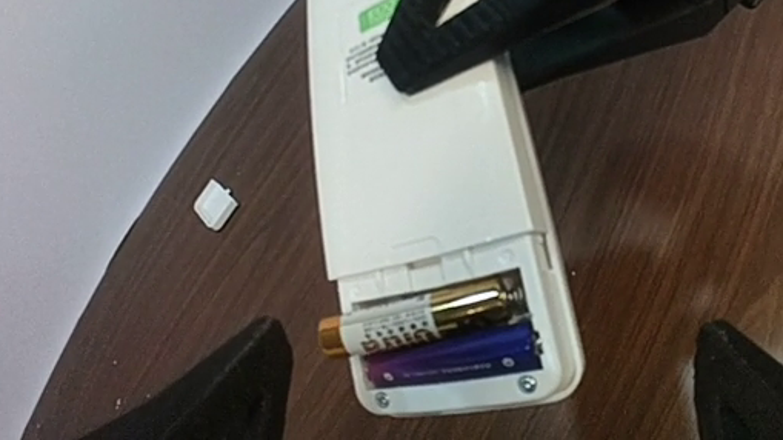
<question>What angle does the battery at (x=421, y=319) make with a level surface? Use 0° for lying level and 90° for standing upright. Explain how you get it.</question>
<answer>Ends: right (x=523, y=291); left (x=319, y=341)
Axis, left to right (right, down, forward): [0.85, -0.29, -0.44]
Up: [-0.54, -0.42, -0.73]
Result: 1 degree</answer>
